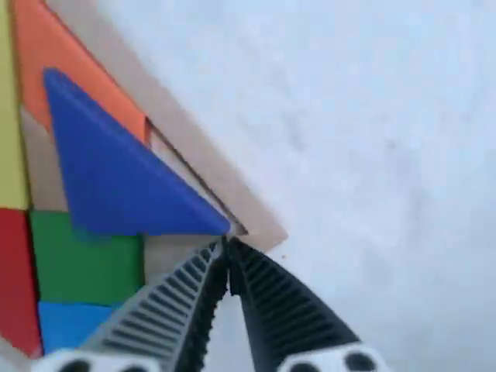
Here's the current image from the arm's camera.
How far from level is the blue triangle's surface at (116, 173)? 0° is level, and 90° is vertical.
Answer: 1 degree
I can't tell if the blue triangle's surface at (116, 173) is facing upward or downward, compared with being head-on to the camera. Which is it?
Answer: down
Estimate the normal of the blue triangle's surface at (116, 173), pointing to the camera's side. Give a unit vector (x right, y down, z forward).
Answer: (-0.03, 0.35, -0.94)
